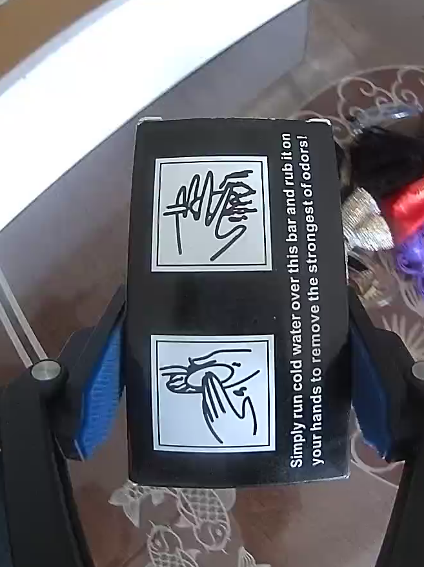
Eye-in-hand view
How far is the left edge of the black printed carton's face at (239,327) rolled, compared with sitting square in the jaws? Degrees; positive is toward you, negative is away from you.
0

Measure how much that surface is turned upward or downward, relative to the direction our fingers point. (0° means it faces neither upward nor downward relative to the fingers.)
Upward by 36°

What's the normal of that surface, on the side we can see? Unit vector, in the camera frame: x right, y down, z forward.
x=-0.05, y=-0.14, z=-0.99

